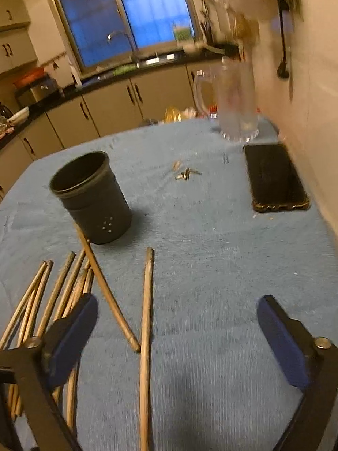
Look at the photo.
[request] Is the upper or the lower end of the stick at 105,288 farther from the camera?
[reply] Upper
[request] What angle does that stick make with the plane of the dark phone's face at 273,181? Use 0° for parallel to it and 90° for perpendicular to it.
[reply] 3°
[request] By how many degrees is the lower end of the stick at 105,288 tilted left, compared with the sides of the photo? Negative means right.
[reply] -25
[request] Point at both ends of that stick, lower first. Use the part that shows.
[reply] 138,352 and 77,223
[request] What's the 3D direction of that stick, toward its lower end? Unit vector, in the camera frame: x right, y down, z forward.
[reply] (0.51, 0.57, -0.64)
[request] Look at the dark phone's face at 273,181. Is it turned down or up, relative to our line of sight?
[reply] Up
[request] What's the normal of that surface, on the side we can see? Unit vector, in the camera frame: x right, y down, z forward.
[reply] (-0.28, -0.64, -0.71)
